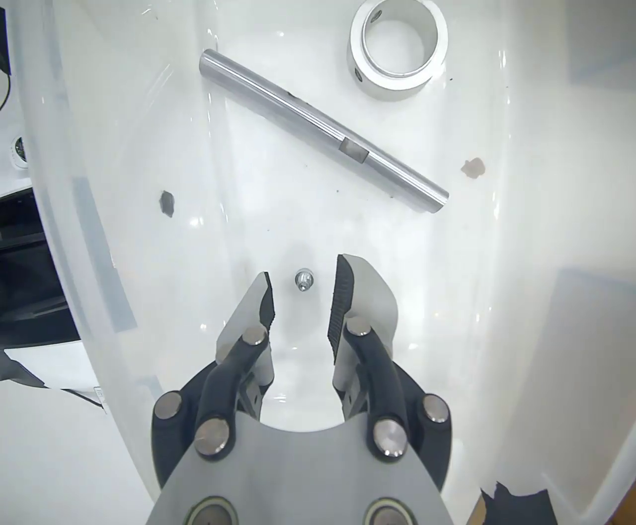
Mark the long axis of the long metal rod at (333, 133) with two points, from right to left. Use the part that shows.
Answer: (445, 203) and (200, 59)
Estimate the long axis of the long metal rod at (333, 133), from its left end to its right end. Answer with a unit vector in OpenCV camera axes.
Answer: [0.87, 0.48, 0.12]
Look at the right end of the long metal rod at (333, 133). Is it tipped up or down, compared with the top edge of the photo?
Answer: down
